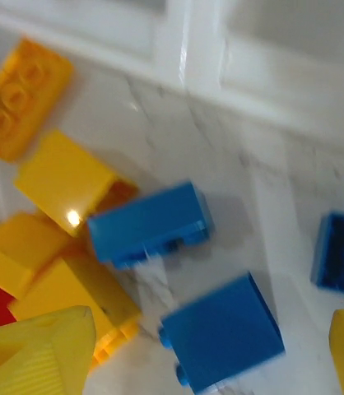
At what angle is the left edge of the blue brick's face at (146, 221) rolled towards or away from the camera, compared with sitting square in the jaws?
Away by 7 degrees.
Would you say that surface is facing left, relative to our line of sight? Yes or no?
Yes.
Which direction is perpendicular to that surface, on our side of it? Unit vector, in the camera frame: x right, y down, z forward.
(-0.25, -0.14, -0.96)
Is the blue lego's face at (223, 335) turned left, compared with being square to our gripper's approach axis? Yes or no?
Yes.
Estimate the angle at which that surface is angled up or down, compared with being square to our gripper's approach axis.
Up by 33 degrees.
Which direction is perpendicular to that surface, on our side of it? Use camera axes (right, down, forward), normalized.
(-0.28, -0.15, -0.95)
